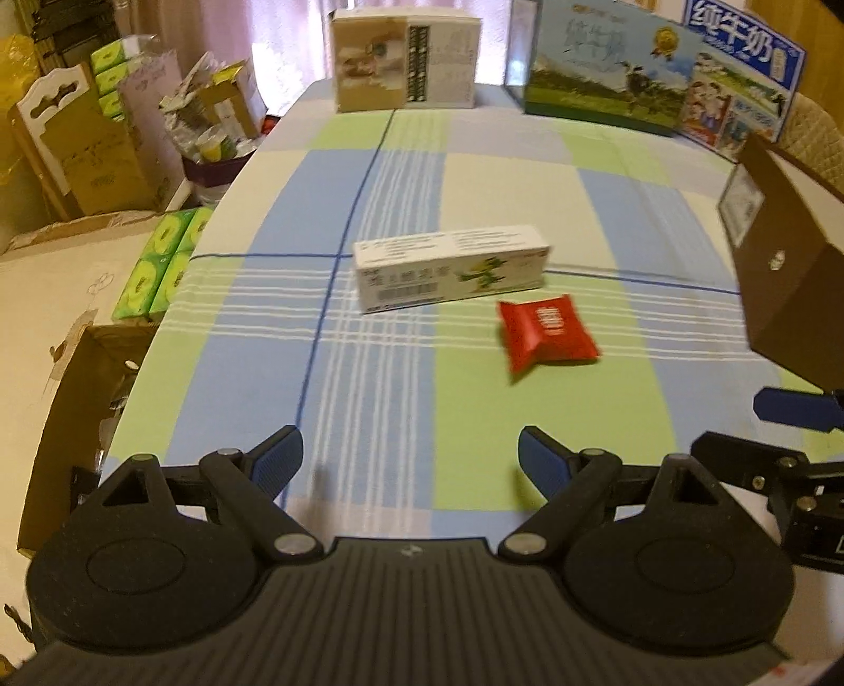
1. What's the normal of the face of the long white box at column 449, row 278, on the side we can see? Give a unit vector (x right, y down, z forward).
x=0.24, y=0.73, z=-0.64
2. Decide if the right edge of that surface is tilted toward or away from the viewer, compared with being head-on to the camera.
Away
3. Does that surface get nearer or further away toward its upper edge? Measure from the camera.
Nearer
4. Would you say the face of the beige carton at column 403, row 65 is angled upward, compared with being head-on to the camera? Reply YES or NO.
NO
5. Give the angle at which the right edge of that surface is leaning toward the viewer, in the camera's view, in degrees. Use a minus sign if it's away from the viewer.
-8
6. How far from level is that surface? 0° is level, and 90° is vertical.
89°
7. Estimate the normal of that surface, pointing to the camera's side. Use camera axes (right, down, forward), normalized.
x=0.17, y=0.80, z=-0.57
